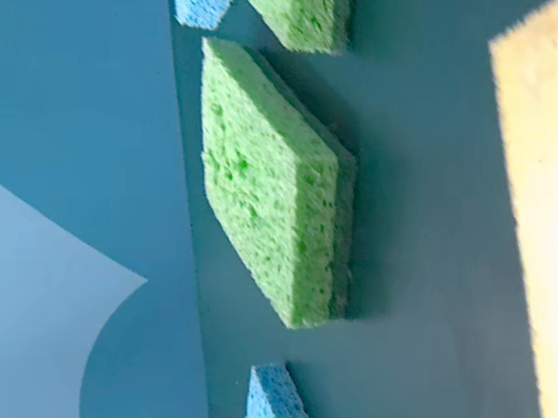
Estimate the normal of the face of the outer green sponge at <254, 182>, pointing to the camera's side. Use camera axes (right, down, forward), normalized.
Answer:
[-0.96, 0.03, -0.27]
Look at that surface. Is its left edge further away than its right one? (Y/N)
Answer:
Y
